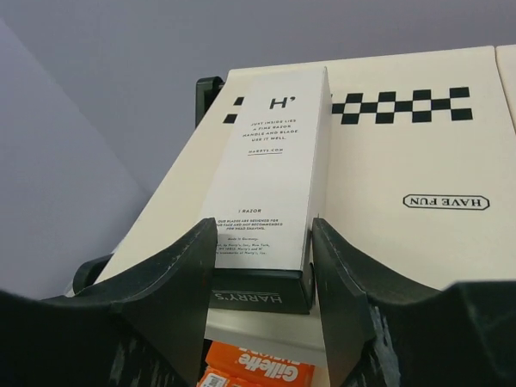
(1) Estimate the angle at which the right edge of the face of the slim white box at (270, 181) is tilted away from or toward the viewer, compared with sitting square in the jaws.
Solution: 14 deg toward the viewer
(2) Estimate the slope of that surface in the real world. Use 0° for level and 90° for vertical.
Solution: 1 deg
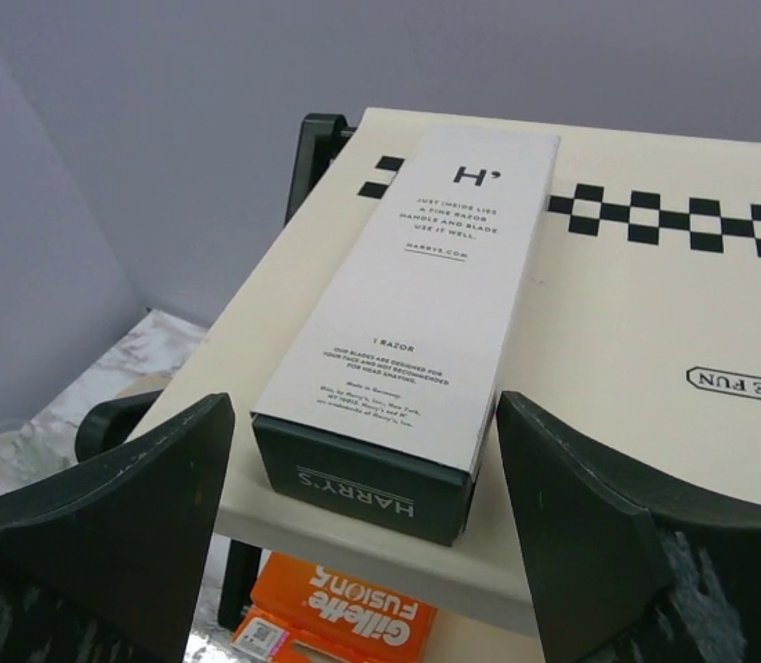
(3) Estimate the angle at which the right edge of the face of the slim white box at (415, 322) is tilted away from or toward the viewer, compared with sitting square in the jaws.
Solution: 3 deg toward the viewer
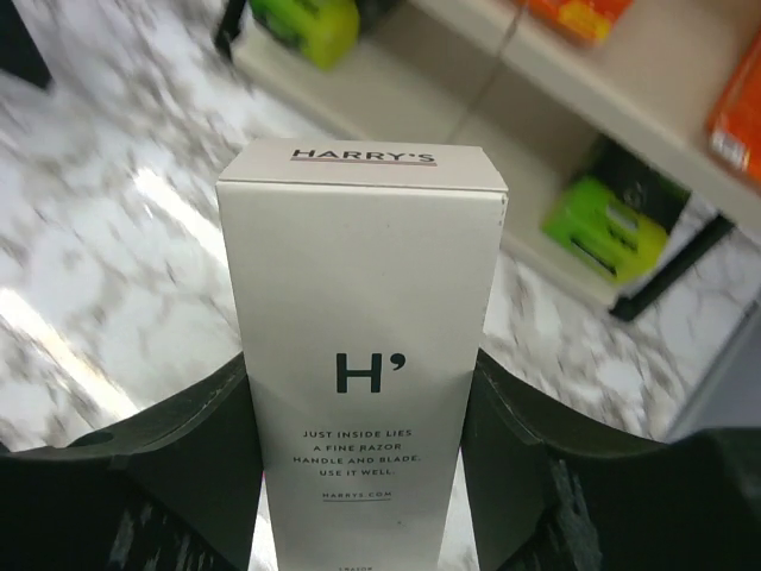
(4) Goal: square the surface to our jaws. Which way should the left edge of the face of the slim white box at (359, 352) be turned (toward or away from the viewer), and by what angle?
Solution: turn it 2 deg away from the viewer
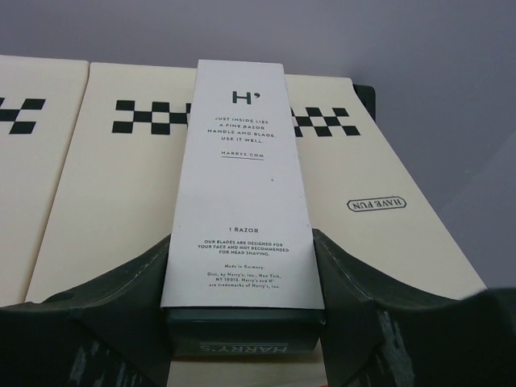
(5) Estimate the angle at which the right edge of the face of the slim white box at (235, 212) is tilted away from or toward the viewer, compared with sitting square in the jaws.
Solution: 8 deg away from the viewer
